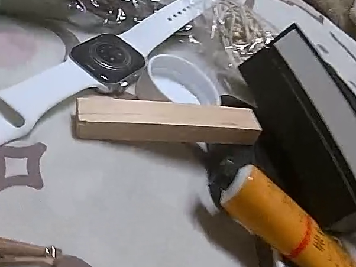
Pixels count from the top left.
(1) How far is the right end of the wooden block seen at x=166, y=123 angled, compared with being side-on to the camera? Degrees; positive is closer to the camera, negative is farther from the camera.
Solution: -20
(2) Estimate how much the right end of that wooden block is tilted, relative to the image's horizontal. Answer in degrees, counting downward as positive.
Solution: 3
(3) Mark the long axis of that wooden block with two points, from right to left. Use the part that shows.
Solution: x=260, y=129 and x=71, y=120
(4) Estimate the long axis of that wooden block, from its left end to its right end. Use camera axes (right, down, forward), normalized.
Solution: (0.93, 0.04, 0.36)
